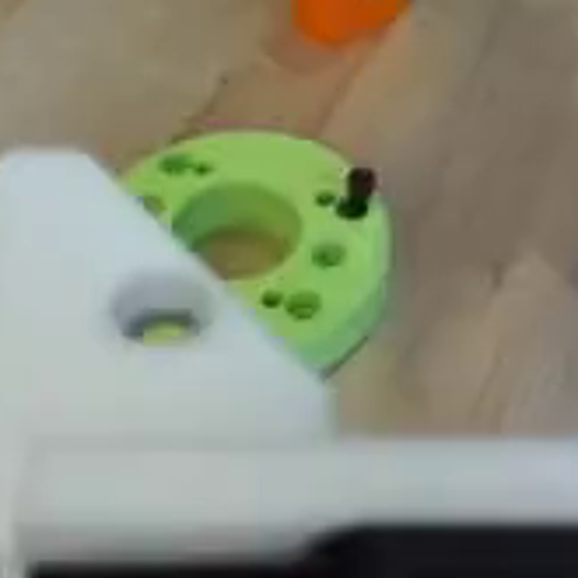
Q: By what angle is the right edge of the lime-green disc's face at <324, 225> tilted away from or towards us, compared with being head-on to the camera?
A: 1° towards
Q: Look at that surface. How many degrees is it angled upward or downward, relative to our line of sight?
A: 43° up
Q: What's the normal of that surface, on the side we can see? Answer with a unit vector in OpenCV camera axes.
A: [-0.04, -0.65, -0.76]
